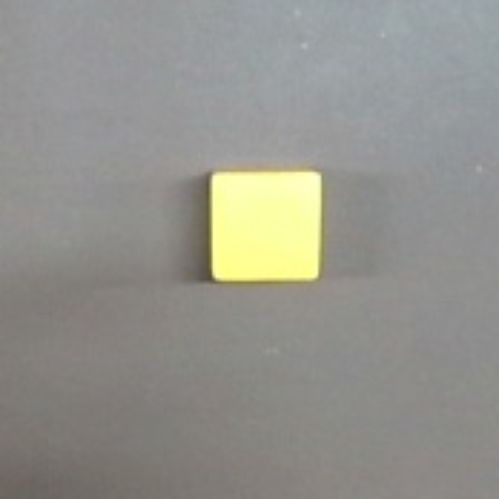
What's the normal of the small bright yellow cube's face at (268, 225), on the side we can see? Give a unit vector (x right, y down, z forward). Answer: x=0.01, y=0.07, z=-1.00
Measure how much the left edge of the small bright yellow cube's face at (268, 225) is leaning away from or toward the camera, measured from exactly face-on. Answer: 1° toward.
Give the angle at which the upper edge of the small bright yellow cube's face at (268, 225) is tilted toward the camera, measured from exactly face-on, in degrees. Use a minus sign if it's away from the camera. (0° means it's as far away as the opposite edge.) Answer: 3
